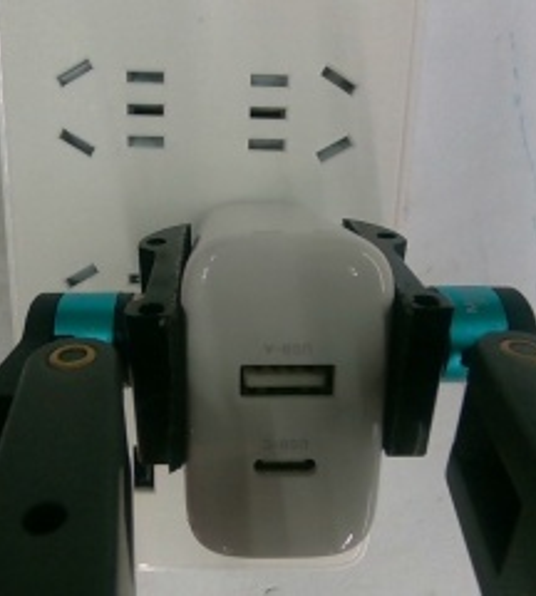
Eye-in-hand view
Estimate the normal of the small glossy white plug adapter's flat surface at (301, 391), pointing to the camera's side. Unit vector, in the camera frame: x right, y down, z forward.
x=0.09, y=0.26, z=-0.96

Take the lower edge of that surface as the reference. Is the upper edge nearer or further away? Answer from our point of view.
nearer

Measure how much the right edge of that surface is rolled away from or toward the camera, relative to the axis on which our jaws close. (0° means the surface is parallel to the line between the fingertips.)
0°

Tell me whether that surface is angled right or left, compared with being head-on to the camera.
right

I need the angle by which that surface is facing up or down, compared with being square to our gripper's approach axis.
up by 3°

